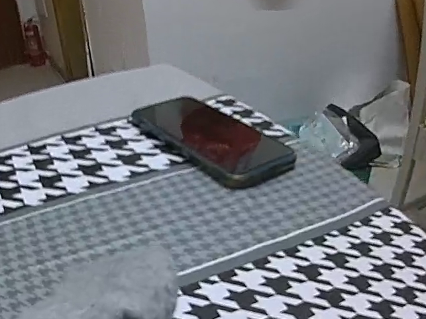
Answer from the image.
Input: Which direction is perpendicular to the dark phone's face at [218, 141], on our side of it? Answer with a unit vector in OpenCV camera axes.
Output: (0.01, -0.86, -0.51)
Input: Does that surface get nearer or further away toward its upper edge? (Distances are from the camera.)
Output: further away
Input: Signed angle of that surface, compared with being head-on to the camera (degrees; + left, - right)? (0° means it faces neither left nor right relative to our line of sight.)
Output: -1
